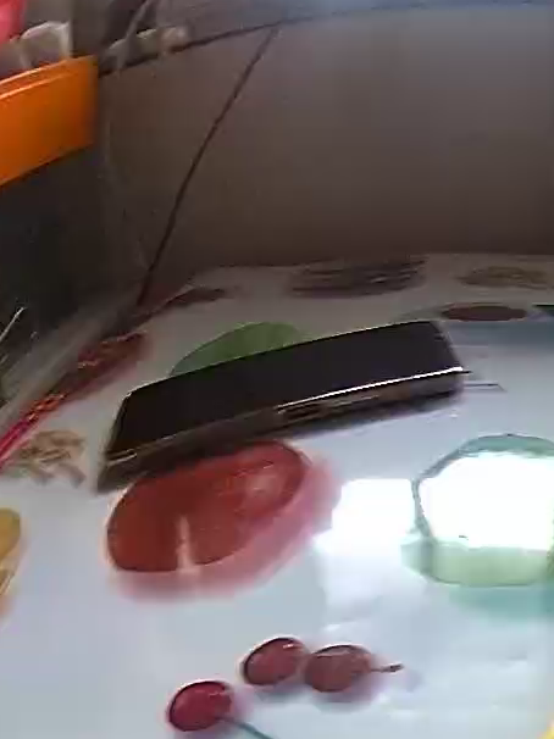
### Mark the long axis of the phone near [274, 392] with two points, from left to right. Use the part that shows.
[92, 450] and [462, 354]

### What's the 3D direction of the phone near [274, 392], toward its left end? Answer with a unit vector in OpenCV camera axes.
x=-0.98, y=0.18, z=0.01

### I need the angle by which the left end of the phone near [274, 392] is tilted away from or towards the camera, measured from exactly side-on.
away by 1 degree

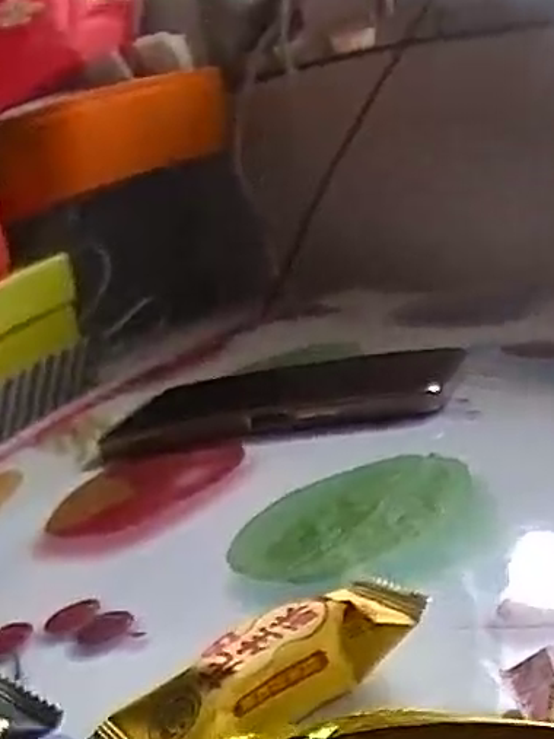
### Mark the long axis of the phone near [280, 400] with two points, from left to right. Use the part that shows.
[97, 440] and [466, 377]

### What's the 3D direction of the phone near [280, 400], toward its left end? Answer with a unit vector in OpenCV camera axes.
x=-0.94, y=0.14, z=0.33

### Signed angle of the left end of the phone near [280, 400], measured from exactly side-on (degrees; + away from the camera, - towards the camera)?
20

